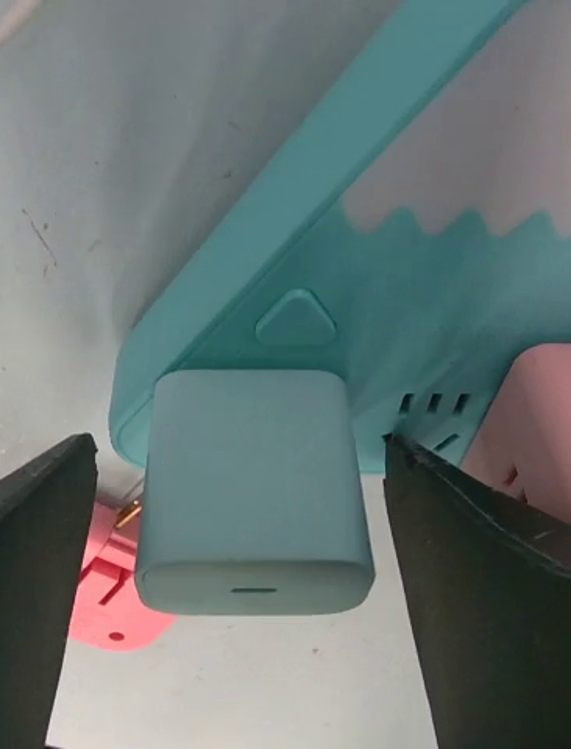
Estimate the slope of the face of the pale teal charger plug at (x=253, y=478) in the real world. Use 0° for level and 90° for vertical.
73 deg.
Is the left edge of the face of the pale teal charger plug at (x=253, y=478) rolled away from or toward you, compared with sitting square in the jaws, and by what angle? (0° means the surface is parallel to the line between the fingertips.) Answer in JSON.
{"direction": "away", "degrees": 1}
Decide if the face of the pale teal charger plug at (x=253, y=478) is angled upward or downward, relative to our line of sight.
Up.
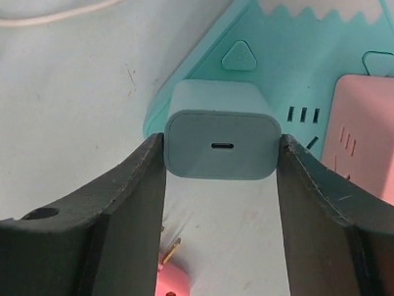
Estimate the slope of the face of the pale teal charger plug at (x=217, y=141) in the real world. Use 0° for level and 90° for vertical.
9 deg.
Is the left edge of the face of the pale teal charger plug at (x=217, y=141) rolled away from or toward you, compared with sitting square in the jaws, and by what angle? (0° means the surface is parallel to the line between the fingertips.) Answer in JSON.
{"direction": "toward", "degrees": 3}
